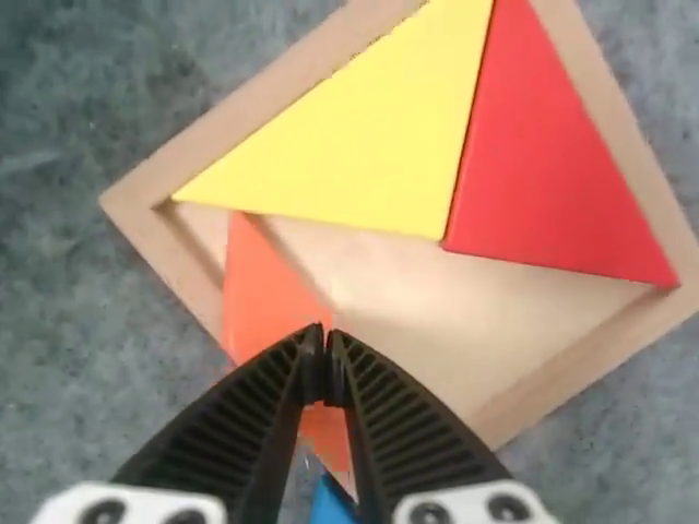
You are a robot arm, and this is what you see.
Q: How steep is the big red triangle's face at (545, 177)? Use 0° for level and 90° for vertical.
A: 0°
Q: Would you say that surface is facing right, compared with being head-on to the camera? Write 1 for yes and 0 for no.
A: 1
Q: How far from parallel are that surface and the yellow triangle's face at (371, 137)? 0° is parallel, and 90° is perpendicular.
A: 2°
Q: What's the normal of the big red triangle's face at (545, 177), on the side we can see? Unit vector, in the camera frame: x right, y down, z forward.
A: x=0.12, y=0.22, z=-0.97
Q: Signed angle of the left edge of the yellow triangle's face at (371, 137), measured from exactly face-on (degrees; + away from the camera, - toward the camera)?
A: -9
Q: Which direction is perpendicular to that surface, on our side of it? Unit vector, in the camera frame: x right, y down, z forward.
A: x=0.11, y=0.25, z=-0.96
